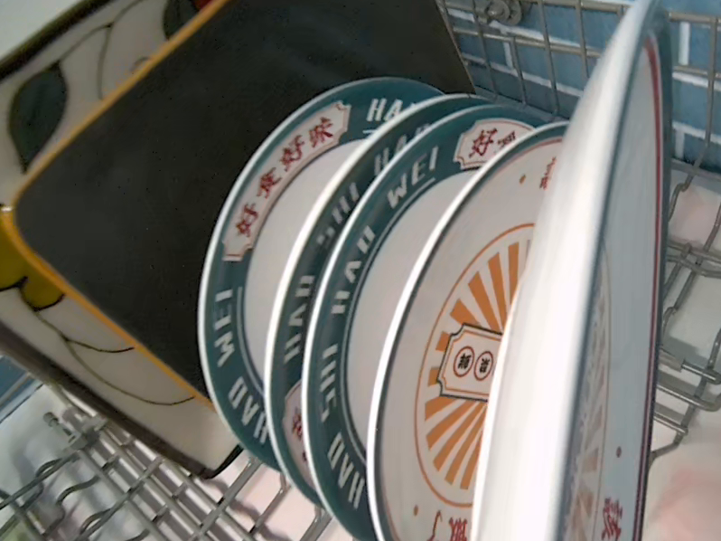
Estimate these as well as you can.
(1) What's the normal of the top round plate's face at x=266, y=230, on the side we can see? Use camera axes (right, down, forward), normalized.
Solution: [0.46, 0.17, -0.87]
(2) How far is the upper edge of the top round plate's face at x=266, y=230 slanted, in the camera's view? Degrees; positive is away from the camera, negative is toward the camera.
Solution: -7
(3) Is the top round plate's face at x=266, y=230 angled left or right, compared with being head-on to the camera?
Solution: Right.
